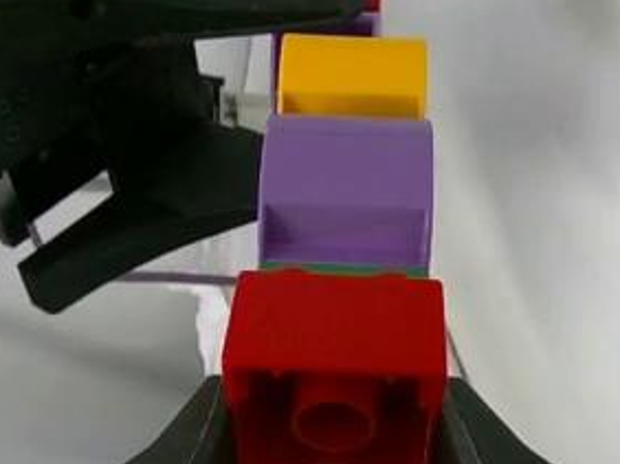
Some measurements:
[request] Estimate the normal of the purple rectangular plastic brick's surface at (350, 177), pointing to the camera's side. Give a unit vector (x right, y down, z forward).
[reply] x=-0.03, y=-0.45, z=-0.89
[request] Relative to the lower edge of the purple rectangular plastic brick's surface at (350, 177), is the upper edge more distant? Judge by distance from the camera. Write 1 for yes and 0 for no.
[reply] 1
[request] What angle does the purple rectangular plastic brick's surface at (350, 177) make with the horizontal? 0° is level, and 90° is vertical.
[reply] 74 degrees
